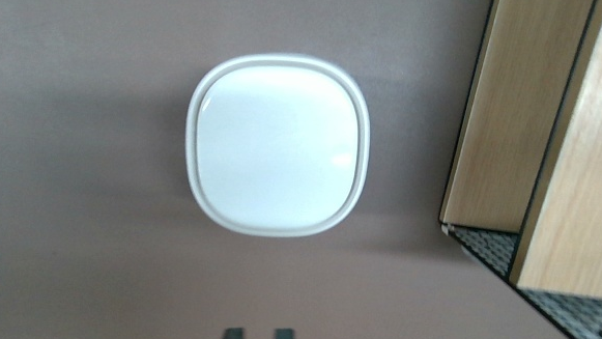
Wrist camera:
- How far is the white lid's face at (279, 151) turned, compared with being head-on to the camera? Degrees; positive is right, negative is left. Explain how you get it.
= Normal (right, down, forward): (0.07, 0.16, -0.98)
Result: 1
